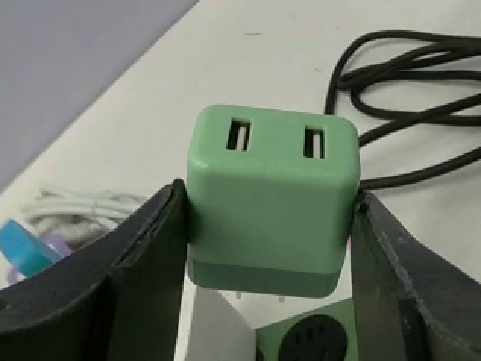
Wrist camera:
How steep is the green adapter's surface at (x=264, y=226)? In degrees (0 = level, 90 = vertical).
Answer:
87°
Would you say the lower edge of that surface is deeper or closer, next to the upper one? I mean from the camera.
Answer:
Deeper
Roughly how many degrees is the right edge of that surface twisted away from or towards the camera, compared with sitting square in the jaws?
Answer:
0°
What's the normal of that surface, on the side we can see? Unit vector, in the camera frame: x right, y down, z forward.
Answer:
[-0.09, 0.66, -0.75]
